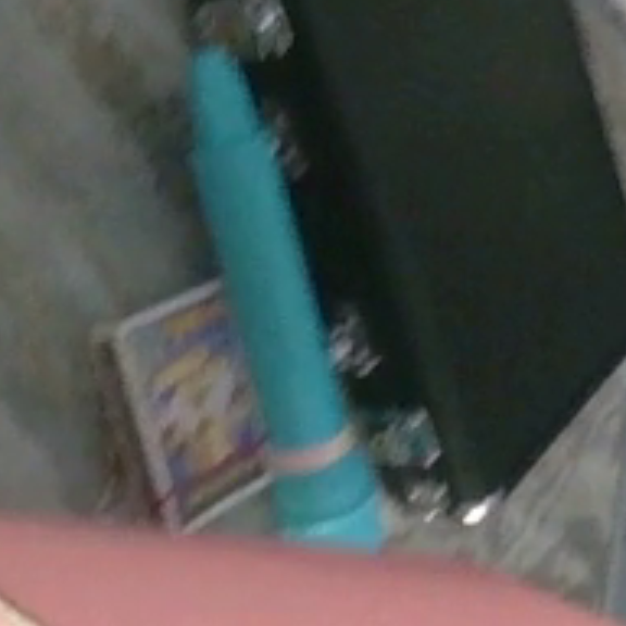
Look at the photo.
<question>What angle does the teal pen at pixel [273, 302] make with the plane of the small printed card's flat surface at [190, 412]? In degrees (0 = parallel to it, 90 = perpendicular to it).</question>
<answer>1°</answer>
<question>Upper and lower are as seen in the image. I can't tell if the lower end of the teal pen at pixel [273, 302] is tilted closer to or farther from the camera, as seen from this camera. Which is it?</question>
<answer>Farther</answer>
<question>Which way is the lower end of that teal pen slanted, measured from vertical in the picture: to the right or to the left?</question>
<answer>Right</answer>
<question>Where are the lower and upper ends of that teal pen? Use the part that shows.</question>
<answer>[346, 558] and [201, 47]</answer>
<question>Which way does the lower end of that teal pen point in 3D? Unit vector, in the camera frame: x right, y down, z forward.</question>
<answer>x=0.26, y=0.93, z=0.28</answer>
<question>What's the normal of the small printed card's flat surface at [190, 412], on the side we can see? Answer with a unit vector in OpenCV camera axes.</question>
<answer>x=0.73, y=-0.03, z=-0.68</answer>
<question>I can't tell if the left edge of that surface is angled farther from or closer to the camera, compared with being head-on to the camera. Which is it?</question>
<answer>Closer</answer>
